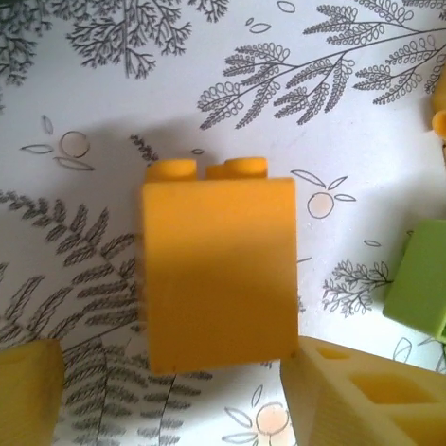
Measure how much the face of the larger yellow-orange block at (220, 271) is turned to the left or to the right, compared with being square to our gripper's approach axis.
right by 10 degrees
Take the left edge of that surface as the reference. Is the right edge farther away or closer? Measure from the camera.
farther away
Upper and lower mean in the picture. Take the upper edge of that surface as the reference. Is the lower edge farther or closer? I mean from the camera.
farther
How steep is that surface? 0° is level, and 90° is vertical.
2 degrees
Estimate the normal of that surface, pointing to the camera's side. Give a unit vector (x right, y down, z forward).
x=0.30, y=0.11, z=-0.95
